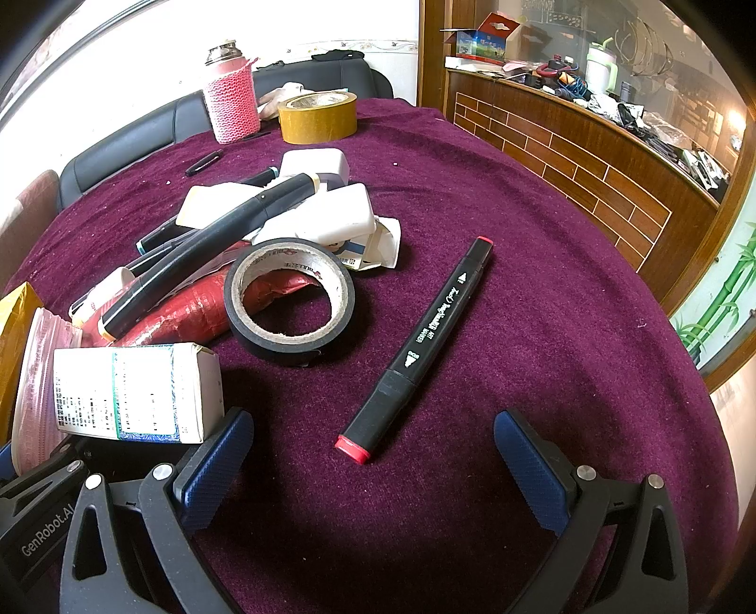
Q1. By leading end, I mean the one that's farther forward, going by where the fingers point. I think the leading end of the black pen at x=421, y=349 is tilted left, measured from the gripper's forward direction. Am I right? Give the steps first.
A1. Ends: upper x=488, y=239; lower x=347, y=456
Axis, lower to upper (right, down, forward): [0.54, -0.65, 0.54]
Fingers: [-0.02, -0.19, 0.98]
Result: no

